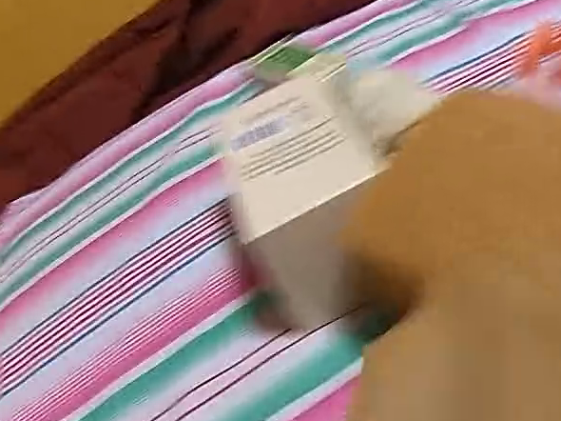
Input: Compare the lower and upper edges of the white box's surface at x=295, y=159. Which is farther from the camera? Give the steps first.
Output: Normal (right, down, forward): (-0.37, -0.73, -0.58)
Result: the upper edge
